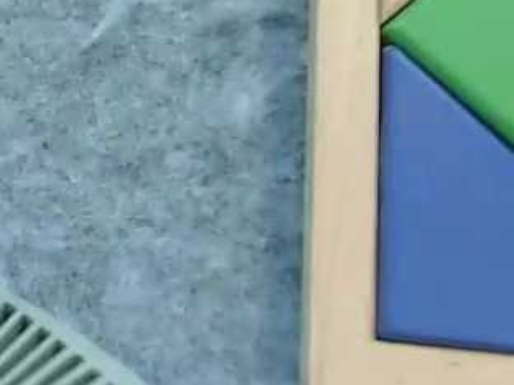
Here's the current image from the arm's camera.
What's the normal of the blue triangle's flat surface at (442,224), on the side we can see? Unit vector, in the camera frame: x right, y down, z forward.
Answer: [0.08, -0.16, -0.98]
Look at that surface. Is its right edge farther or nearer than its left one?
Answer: Farther.
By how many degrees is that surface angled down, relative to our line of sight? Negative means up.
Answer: -7
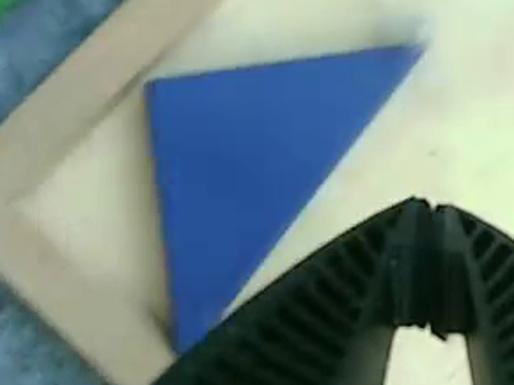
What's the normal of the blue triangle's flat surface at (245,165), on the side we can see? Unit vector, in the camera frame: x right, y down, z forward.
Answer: [-0.16, 0.17, -0.97]
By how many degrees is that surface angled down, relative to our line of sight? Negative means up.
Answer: 8
